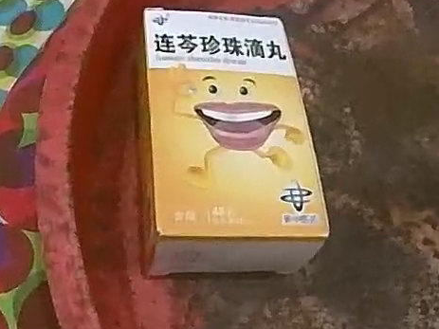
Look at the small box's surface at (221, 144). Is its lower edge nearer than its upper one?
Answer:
yes
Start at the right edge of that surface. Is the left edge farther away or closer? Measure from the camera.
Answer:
closer
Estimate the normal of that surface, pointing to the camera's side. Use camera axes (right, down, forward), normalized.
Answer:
(0.22, -0.50, -0.84)
